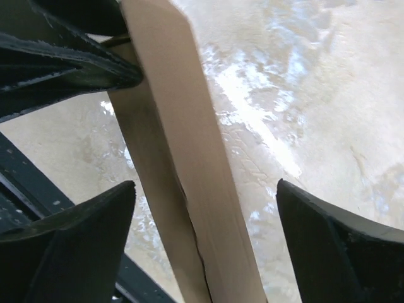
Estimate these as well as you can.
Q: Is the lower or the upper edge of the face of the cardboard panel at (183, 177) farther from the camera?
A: The lower edge
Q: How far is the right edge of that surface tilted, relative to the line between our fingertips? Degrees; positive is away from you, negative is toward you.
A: 0
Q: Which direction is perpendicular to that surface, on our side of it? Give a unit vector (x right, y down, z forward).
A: (-0.03, 0.18, -0.98)
